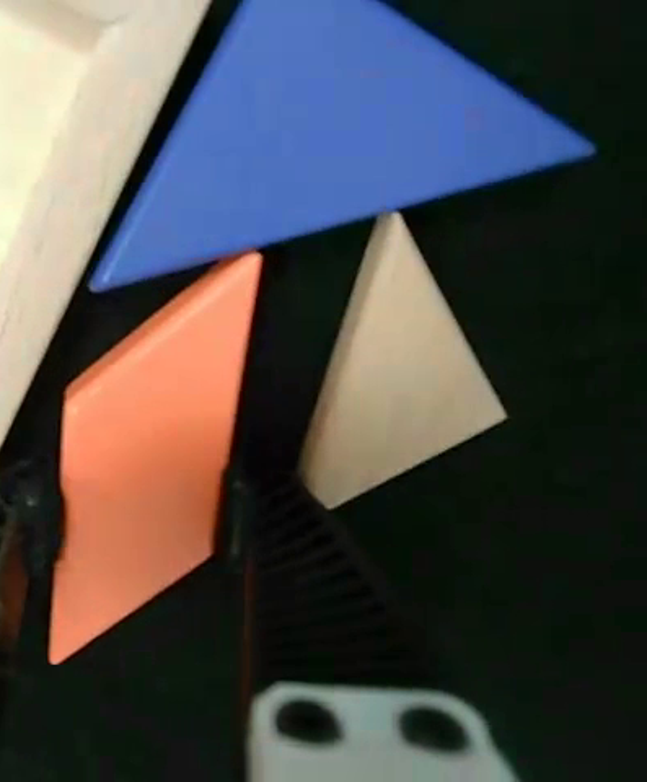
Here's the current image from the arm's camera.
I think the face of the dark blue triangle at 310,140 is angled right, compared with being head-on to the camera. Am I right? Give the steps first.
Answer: Normal (right, down, forward): x=0.27, y=0.37, z=-0.89
Result: Yes.
